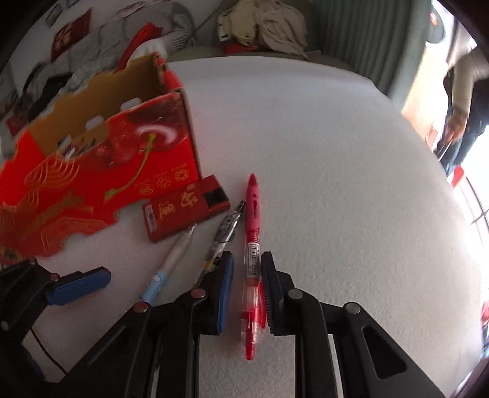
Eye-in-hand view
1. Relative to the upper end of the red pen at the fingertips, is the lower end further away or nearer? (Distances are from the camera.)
nearer
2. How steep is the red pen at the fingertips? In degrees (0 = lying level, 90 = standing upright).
2 degrees
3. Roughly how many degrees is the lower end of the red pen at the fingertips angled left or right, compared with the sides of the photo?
0 degrees
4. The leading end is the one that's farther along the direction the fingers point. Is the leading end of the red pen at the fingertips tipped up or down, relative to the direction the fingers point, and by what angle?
up by 42 degrees
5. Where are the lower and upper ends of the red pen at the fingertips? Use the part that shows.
(252, 359) and (252, 174)
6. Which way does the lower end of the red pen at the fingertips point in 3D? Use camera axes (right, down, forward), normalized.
x=-0.02, y=0.81, z=-0.59
